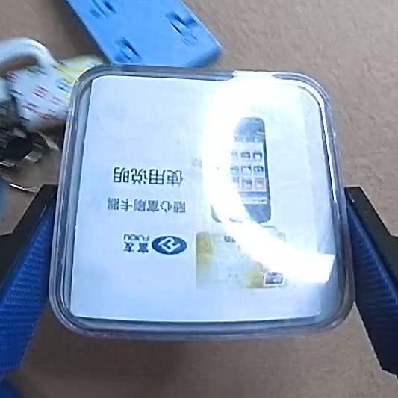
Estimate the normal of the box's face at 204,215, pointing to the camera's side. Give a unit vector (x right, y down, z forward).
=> x=0.07, y=-0.31, z=-0.95
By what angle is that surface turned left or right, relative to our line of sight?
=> 5° right
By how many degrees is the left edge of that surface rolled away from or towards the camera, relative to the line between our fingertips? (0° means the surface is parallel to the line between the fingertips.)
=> 4° towards
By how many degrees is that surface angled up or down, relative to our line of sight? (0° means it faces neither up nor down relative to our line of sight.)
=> 16° up
